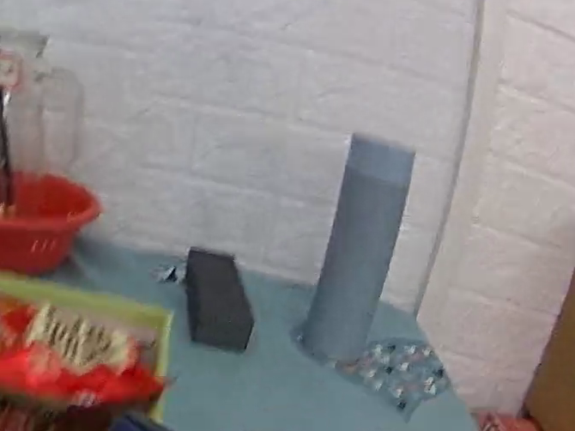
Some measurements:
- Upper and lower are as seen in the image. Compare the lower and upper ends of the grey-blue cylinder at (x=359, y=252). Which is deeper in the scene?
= Lower.
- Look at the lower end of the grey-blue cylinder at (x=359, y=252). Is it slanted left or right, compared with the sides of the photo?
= Left.
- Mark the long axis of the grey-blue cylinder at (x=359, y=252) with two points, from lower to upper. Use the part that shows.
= (x=329, y=361) and (x=381, y=140)
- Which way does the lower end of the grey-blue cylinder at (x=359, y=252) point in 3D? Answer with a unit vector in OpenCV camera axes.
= [-0.21, 0.95, 0.22]
